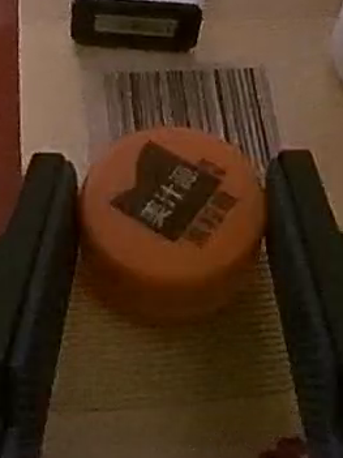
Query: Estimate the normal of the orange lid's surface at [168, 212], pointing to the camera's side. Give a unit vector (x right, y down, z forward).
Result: x=0.14, y=-0.38, z=-0.92
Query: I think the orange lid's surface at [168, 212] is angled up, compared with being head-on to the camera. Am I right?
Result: Yep
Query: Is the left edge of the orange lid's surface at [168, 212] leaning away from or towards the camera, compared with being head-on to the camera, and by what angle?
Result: Towards by 8 degrees
